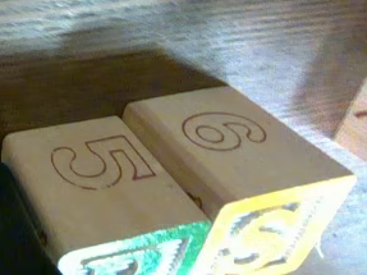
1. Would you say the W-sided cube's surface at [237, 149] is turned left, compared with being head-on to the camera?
no
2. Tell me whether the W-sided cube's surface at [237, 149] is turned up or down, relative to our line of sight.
up
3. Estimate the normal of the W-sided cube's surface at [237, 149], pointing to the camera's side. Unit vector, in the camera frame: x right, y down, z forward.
x=0.35, y=-0.66, z=-0.67
